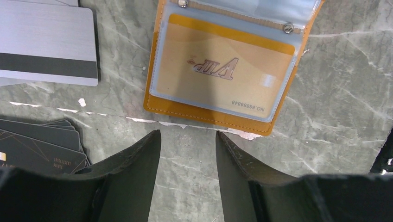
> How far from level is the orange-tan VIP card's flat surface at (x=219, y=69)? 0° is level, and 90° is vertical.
1°
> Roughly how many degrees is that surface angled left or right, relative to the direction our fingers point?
left by 1°
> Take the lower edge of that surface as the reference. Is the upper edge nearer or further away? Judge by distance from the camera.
nearer
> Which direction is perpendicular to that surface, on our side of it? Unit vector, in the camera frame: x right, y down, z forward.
[-0.03, 0.36, -0.93]
